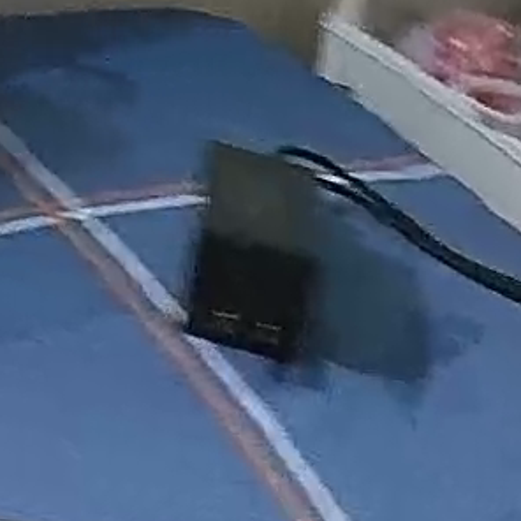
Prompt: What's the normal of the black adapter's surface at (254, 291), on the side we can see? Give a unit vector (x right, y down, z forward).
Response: (0.00, 0.47, -0.88)

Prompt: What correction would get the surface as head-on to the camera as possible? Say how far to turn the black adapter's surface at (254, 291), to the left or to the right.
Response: Turn it 1 degree right

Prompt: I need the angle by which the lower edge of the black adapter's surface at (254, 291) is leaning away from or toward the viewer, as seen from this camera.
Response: 30 degrees away

